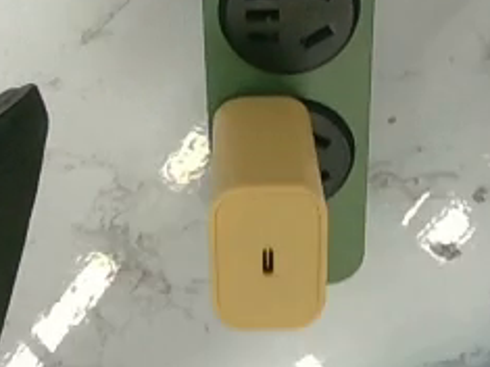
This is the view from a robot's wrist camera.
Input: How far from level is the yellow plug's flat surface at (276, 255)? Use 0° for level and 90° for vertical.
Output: 0 deg.
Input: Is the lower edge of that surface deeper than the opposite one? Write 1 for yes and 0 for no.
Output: 1
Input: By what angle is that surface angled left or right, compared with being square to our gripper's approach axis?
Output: 5 deg right.
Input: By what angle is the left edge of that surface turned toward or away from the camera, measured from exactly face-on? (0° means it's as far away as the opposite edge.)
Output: 6 deg toward the camera.
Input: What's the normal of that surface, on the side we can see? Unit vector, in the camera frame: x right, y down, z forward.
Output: [0.04, 0.57, -0.82]
